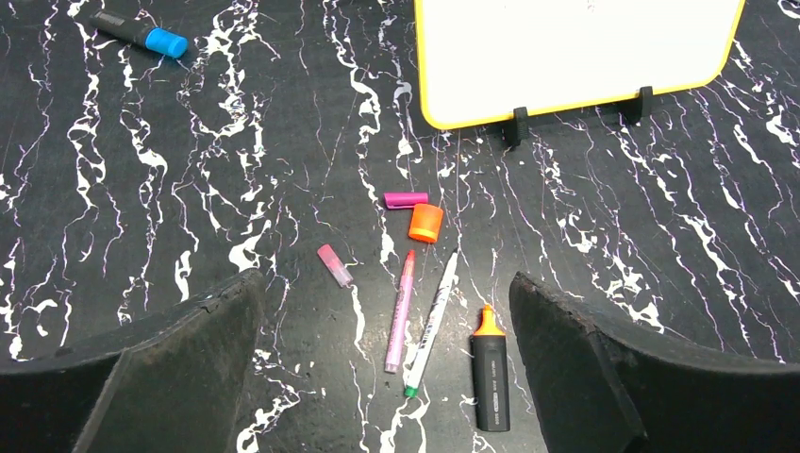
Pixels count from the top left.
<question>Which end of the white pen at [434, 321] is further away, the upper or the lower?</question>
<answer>the upper end</answer>
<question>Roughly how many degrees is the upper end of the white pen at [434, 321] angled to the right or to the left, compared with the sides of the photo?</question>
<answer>18 degrees to the right</answer>
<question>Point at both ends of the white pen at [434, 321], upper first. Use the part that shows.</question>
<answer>[457, 248] and [408, 397]</answer>
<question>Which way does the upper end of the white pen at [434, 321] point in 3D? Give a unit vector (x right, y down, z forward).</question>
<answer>[0.34, -0.84, 0.43]</answer>
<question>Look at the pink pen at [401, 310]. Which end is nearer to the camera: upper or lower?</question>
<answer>the lower end</answer>
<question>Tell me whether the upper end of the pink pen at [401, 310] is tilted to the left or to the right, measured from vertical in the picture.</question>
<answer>to the right</answer>
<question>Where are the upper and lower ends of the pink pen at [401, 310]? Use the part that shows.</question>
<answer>[411, 250] and [391, 373]</answer>
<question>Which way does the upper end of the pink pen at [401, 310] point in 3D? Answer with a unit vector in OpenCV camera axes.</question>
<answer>[0.16, -0.91, 0.39]</answer>
